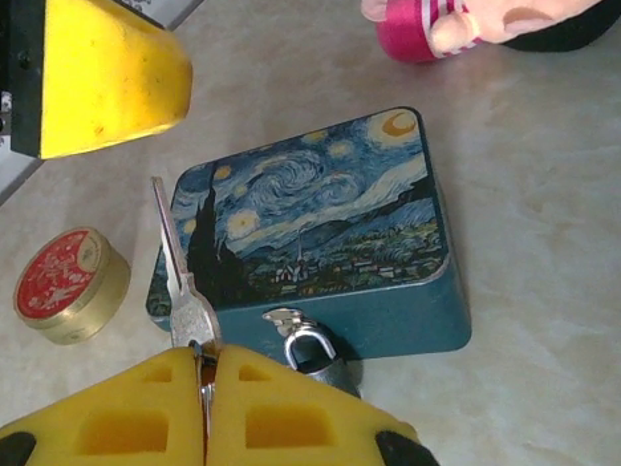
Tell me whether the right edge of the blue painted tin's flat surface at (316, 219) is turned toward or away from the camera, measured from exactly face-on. Toward
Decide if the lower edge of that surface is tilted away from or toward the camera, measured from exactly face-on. Toward
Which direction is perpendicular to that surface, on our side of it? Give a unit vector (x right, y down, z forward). (-0.35, -0.58, -0.73)
